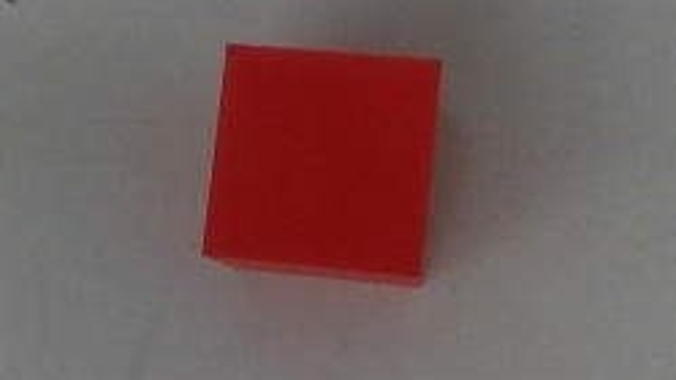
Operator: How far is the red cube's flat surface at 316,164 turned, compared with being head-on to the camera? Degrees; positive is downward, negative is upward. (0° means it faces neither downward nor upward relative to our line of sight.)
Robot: -10
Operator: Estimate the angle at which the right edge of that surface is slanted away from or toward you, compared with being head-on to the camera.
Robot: Toward me by 1°
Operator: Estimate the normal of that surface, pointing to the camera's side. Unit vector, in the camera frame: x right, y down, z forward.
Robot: (0.00, -0.15, -0.99)
